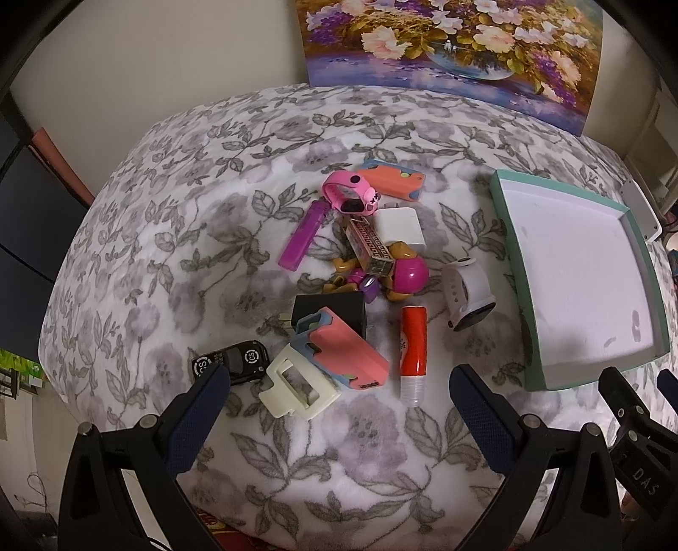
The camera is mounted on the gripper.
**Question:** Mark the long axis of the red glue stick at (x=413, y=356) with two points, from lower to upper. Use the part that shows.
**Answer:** (x=409, y=406) and (x=414, y=305)

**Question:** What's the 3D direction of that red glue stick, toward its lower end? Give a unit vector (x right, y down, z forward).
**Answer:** x=-0.06, y=0.97, z=-0.25

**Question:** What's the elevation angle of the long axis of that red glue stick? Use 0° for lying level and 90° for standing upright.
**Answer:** 11°

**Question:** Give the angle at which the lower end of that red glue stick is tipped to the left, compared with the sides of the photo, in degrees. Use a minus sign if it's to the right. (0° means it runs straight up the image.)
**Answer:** 3

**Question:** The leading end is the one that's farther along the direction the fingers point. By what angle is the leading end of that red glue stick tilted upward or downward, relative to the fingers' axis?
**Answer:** 64° up

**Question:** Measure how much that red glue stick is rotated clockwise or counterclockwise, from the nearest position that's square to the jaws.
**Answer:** 3° CW

